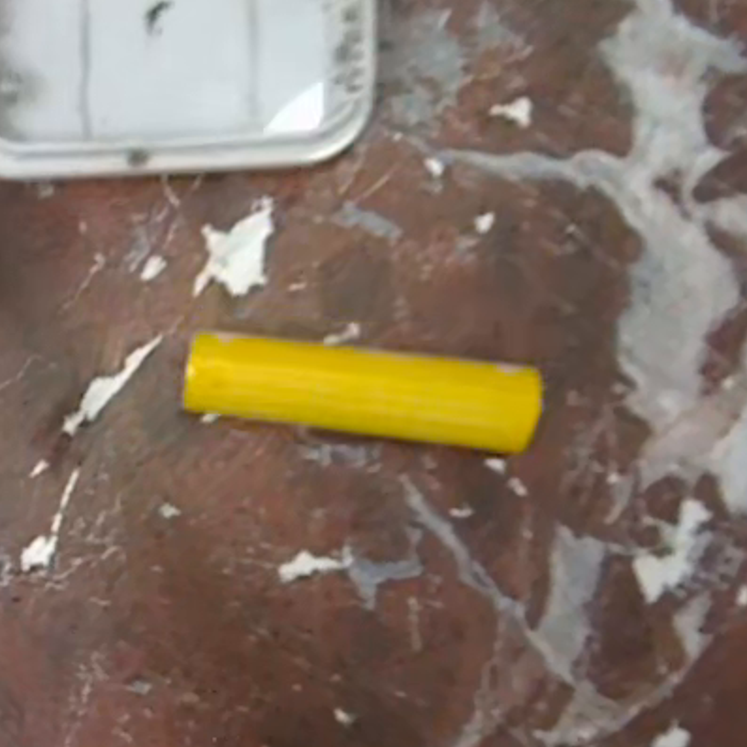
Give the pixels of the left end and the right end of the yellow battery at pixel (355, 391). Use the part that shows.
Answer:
(185, 369) and (539, 416)
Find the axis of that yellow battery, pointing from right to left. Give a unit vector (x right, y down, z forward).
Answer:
(-0.98, -0.15, -0.11)
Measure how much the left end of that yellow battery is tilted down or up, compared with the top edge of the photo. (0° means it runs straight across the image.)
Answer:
up by 8 deg
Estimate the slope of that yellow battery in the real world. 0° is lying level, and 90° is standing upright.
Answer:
3 deg
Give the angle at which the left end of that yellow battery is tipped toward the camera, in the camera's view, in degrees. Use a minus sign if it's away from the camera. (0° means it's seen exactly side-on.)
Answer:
6
